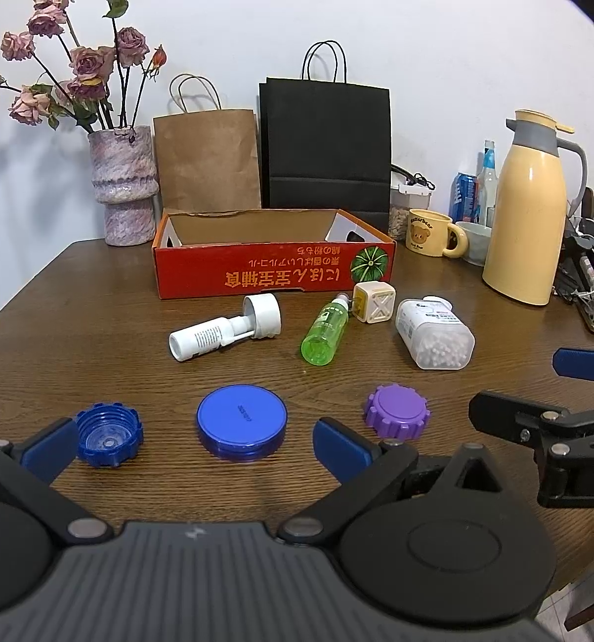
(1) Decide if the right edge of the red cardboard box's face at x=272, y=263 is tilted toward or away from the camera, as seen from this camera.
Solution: away
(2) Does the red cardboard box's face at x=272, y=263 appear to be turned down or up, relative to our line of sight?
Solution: down
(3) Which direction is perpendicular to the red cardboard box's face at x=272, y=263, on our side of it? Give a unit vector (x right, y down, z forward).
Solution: x=0.25, y=0.51, z=-0.82
